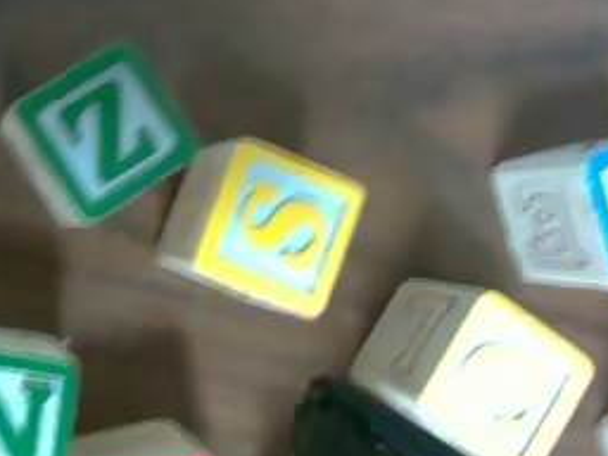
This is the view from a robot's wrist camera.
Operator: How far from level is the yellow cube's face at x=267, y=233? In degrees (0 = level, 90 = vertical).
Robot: 0°.
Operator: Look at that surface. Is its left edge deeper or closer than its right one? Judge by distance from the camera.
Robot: Closer.
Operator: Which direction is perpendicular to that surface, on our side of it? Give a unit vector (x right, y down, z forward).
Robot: (0.43, 0.01, -0.90)
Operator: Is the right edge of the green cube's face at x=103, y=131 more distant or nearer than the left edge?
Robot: More distant.
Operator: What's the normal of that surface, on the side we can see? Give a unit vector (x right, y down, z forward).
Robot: (0.42, 0.01, -0.91)
